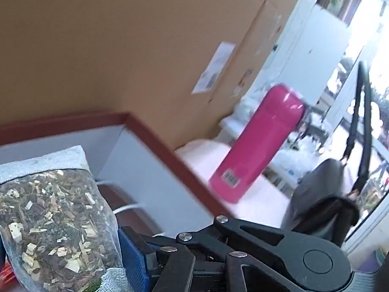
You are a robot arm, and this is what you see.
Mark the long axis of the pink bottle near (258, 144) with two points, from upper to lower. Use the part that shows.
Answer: (293, 90) and (219, 196)
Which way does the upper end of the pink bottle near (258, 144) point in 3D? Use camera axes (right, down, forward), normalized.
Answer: (0.50, -0.76, -0.41)
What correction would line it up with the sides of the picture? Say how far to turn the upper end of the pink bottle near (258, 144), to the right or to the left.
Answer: Turn it to the left by 35°
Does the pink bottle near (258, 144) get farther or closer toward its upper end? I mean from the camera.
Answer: Closer
